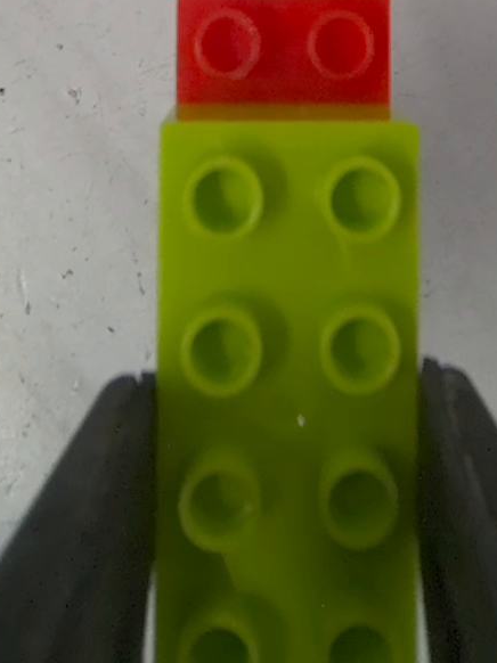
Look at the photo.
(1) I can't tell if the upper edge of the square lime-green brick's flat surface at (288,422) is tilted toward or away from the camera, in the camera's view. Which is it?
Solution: Toward.
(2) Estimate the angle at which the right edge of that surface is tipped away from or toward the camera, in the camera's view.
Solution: Toward by 1°.
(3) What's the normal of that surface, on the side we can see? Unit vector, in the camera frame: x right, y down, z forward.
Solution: [-0.07, 0.28, -0.96]
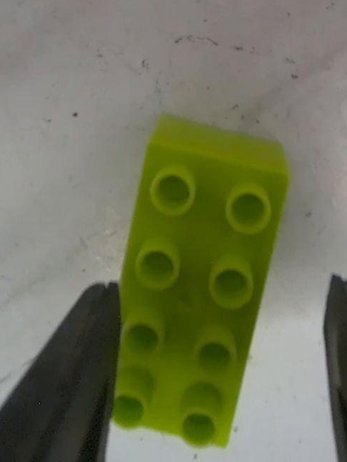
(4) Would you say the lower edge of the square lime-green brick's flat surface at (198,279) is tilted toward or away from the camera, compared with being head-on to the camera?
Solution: Away.
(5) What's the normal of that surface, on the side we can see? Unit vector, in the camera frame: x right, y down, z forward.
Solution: [-0.12, 0.39, -0.91]
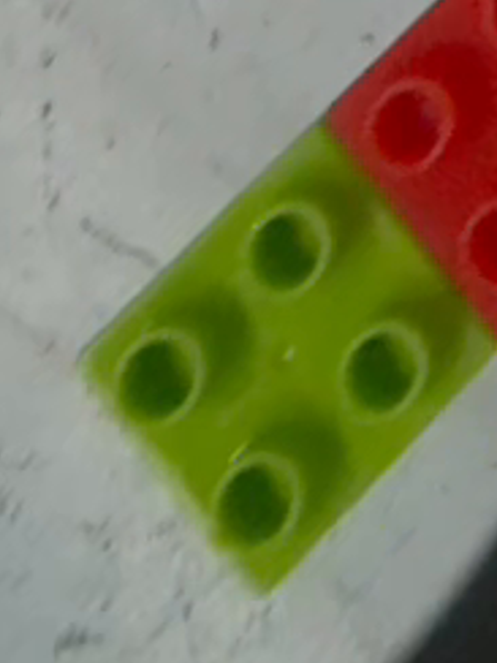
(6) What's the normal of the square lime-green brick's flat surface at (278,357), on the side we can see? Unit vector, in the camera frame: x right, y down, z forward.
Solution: [-0.26, 0.28, -0.92]
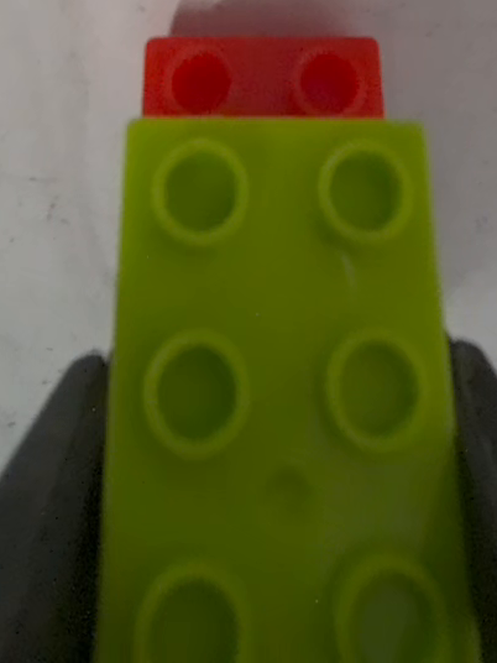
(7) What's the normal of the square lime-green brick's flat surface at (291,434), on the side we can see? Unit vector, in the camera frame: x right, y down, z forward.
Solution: [0.01, 0.04, -1.00]
